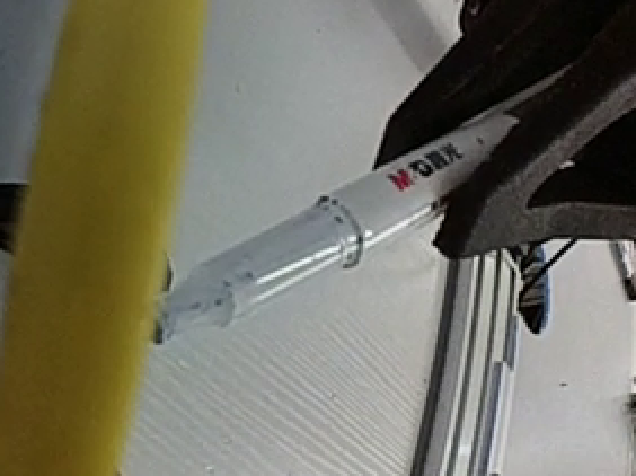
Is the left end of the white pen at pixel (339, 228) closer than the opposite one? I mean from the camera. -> yes
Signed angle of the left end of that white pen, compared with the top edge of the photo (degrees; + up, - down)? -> -29
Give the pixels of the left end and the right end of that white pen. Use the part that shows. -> (150, 324) and (522, 120)
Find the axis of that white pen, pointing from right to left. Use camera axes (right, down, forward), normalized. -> [-0.73, 0.38, -0.57]
